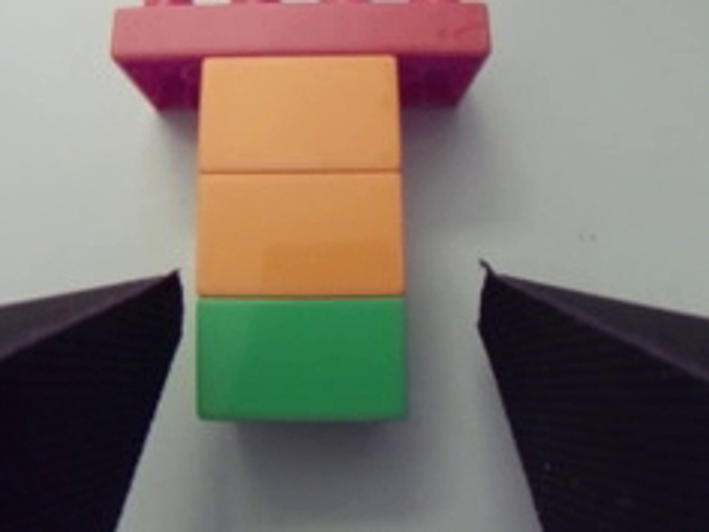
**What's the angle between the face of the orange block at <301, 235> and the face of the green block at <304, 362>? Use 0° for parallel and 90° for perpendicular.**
4°.

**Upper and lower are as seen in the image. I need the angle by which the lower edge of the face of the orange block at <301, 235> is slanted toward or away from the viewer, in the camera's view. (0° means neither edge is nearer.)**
7° toward.

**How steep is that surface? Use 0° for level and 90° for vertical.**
2°.

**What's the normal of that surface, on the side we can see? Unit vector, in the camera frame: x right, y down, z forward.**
x=0.05, y=-0.08, z=-1.00

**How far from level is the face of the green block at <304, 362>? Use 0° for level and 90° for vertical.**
2°.

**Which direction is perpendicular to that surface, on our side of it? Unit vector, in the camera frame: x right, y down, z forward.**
x=0.05, y=-0.01, z=-1.00

